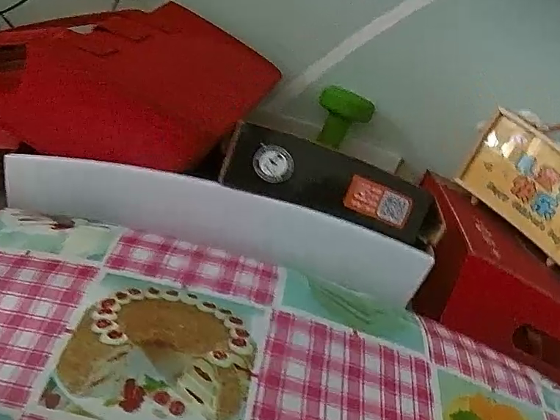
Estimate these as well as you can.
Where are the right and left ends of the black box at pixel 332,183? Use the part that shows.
437,230 and 224,149

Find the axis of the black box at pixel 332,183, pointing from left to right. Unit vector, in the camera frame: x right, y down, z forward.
(0.94, 0.32, 0.16)

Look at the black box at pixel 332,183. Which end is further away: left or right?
right

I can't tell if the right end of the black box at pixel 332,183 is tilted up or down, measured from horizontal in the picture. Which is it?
down

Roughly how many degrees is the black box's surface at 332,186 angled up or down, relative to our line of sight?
down by 4°

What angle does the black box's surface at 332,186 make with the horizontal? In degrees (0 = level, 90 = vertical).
69°

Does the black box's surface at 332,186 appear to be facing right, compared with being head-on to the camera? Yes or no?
yes

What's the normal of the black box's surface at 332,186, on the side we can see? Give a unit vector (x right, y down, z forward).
(0.12, 0.12, -0.99)

